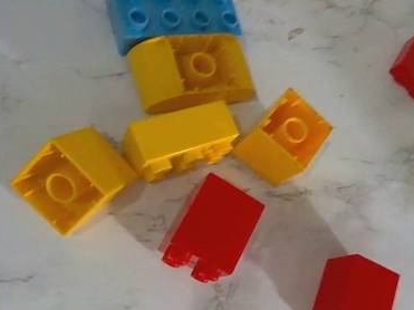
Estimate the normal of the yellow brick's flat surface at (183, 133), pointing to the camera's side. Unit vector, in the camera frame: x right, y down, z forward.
[0.29, -0.28, -0.91]
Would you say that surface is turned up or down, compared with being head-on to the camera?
up
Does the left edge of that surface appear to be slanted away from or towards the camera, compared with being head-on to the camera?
towards the camera
